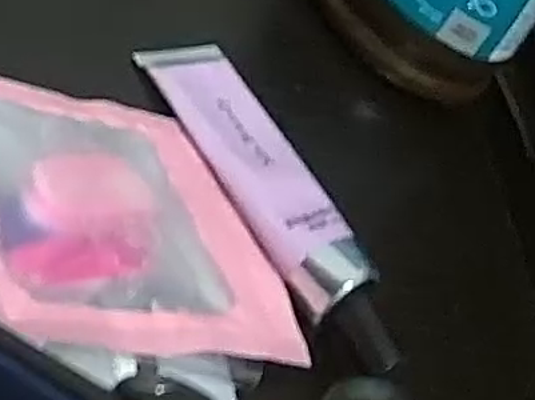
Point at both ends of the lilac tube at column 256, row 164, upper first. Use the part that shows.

column 160, row 30 and column 344, row 302

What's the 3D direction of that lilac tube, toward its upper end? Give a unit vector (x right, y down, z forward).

[-0.51, -0.71, 0.48]

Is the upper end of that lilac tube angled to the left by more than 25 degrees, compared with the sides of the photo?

yes

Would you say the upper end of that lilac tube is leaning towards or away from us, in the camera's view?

away

